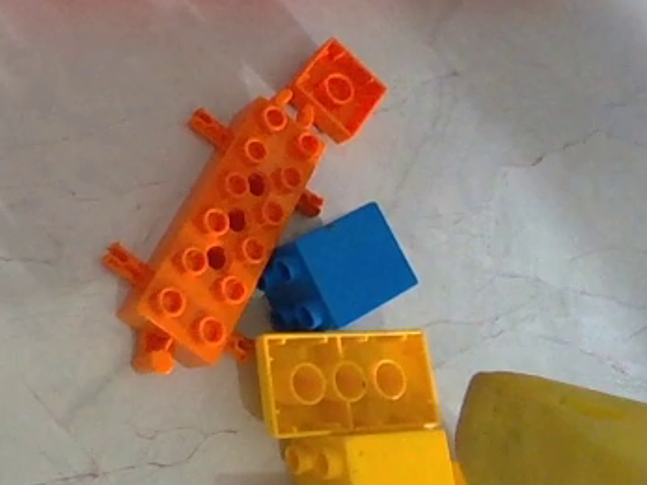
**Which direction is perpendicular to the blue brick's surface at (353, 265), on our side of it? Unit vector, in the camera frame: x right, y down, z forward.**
x=0.53, y=-0.23, z=-0.81

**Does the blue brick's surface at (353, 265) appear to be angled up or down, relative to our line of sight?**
Up.

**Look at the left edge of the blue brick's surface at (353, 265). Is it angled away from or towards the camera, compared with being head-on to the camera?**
Towards.

